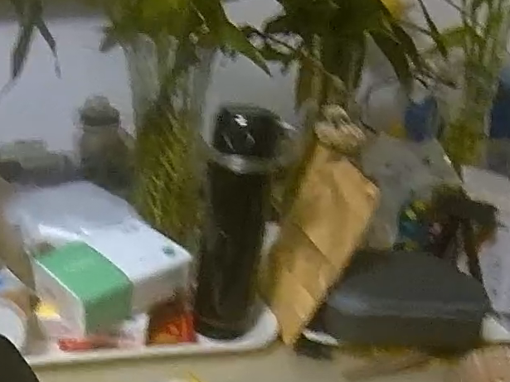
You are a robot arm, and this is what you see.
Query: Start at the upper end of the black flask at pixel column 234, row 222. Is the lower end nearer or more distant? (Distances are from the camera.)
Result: More distant
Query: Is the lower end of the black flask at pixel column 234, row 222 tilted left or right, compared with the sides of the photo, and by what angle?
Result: Left by 7 degrees
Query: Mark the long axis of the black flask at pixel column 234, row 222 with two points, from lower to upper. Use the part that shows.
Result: column 217, row 339 and column 248, row 105
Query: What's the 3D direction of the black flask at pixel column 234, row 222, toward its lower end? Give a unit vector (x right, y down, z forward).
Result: [-0.15, 0.93, 0.33]
